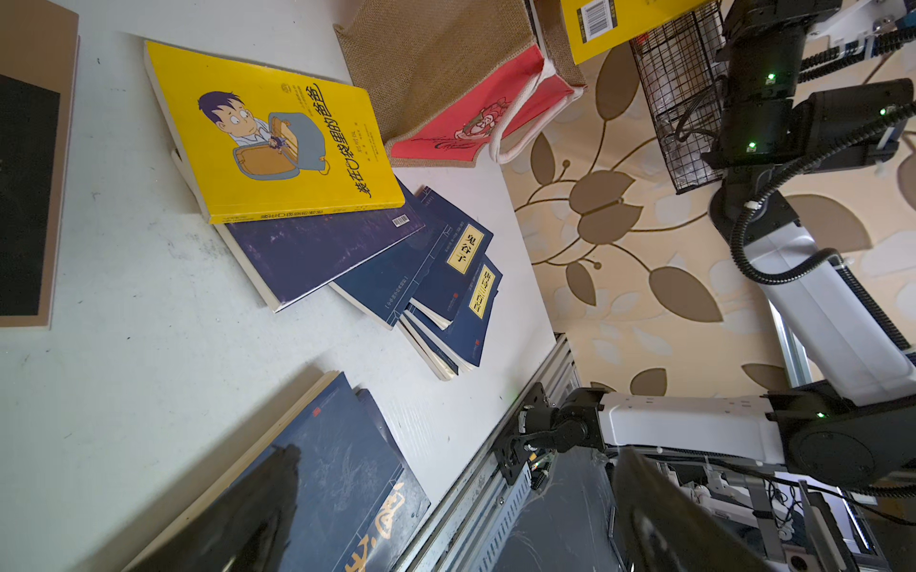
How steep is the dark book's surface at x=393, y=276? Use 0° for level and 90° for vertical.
17°
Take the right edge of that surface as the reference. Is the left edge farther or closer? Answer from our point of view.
closer
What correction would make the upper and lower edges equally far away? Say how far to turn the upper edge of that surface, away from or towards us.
turn it 29° towards us
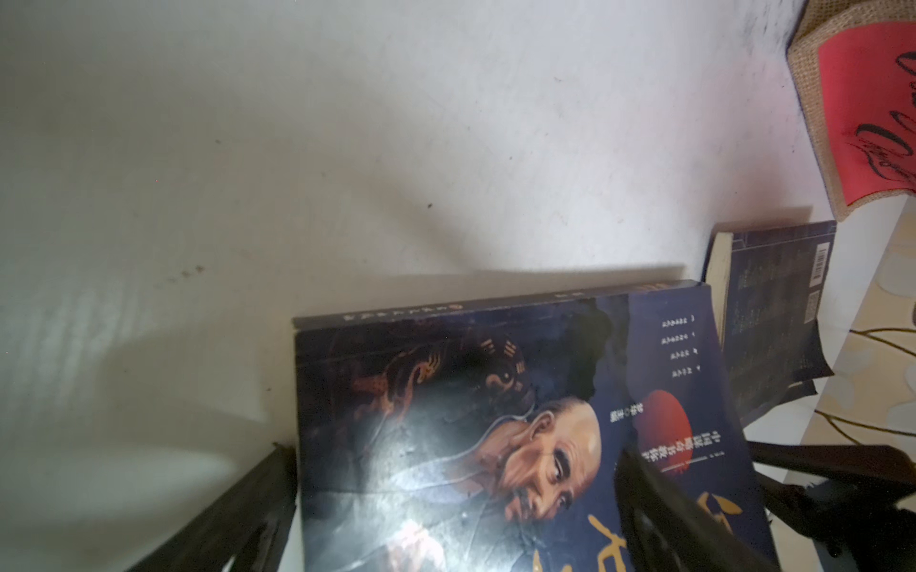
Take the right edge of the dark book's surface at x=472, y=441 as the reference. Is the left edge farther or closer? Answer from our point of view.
closer
